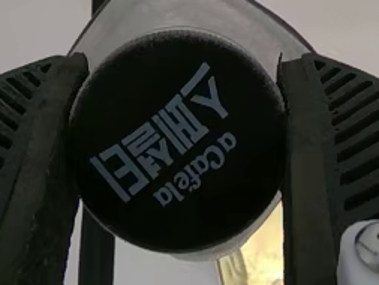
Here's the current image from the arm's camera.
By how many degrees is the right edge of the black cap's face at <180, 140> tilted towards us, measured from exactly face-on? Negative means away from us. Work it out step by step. Normal (right, down, forward): x=-0.04, y=0.30, z=-0.95
Result: 3
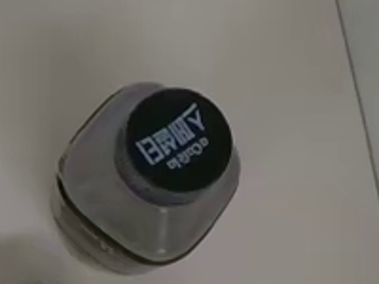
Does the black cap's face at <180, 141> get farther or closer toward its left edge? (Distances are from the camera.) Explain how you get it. Normal (right, down, forward): x=0.23, y=-0.24, z=-0.94
Result: closer
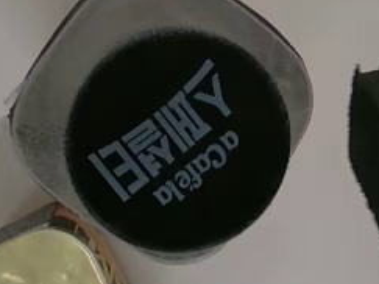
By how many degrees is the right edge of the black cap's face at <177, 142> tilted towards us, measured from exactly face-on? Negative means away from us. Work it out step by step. Normal (right, down, forward): x=0.08, y=0.15, z=-0.99
Result: -3
